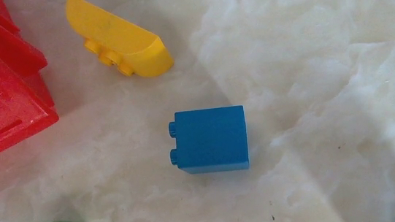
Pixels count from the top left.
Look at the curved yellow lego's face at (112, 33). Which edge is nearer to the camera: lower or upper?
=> The lower edge
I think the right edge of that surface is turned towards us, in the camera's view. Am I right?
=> Yes
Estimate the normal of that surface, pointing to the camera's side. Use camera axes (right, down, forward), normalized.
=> x=-0.20, y=-0.30, z=-0.93
